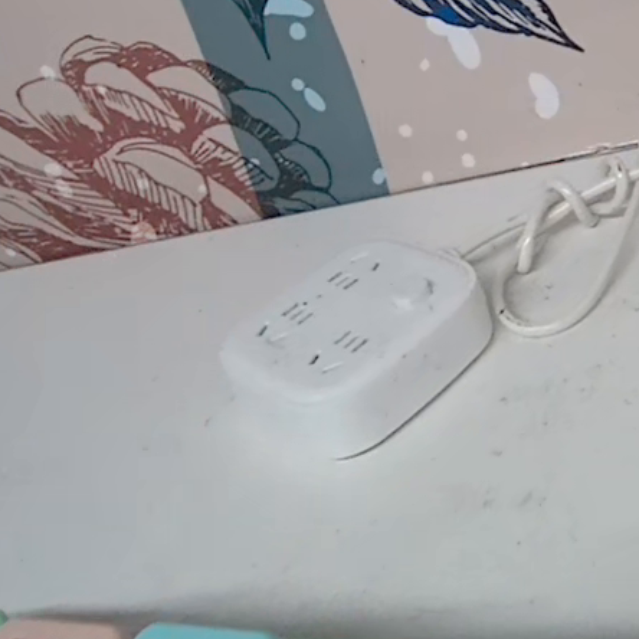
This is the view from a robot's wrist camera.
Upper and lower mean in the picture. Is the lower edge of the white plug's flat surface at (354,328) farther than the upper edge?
no
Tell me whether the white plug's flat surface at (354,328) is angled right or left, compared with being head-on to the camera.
left
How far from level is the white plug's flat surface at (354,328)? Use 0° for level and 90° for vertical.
0 degrees
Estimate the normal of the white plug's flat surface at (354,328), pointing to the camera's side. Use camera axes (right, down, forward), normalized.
(-0.37, -0.78, -0.50)
